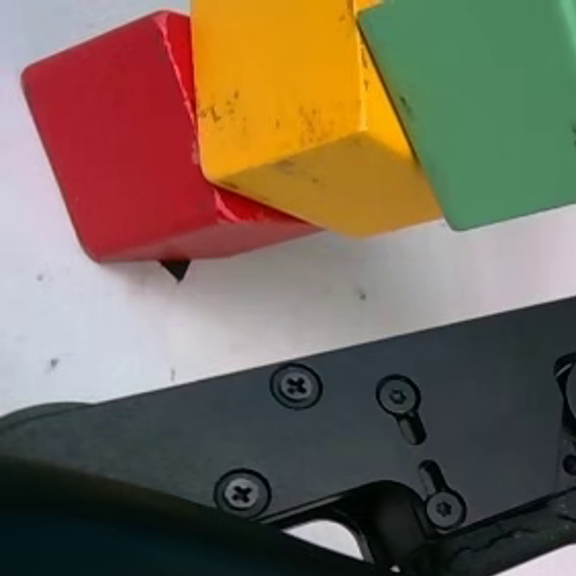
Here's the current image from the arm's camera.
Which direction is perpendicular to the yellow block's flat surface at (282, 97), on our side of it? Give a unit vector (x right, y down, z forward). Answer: (-0.71, -0.11, -0.69)
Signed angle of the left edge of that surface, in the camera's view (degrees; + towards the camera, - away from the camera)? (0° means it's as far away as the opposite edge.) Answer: -46
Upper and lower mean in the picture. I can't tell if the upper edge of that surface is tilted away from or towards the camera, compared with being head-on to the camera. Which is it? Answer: away from the camera
